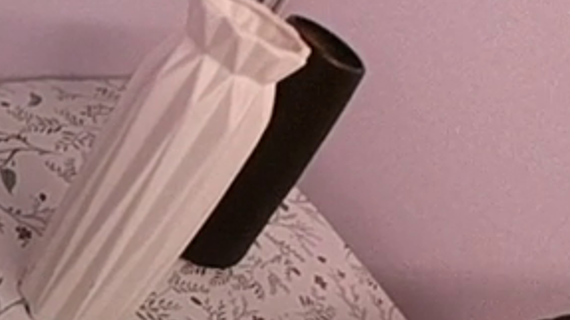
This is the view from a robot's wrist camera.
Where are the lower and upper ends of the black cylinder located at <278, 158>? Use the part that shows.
<206, 272> and <346, 41>

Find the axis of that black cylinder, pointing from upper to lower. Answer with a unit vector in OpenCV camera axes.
[-0.50, 0.78, 0.39]

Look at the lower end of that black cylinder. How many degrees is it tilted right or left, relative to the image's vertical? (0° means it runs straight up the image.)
31° left

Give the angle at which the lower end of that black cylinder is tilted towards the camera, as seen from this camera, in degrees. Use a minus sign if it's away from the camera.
-24

